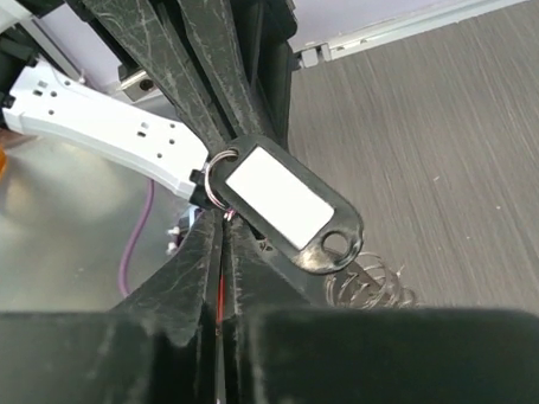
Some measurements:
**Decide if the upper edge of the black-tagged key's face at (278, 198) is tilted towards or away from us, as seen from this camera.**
away

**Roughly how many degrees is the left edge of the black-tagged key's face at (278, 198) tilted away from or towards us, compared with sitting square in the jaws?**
21 degrees away

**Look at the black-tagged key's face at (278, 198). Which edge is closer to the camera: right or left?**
right

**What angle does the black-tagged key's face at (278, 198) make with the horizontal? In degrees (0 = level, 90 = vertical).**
6 degrees

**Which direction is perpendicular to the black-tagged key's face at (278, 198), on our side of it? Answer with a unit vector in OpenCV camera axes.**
(-0.30, -0.37, -0.88)

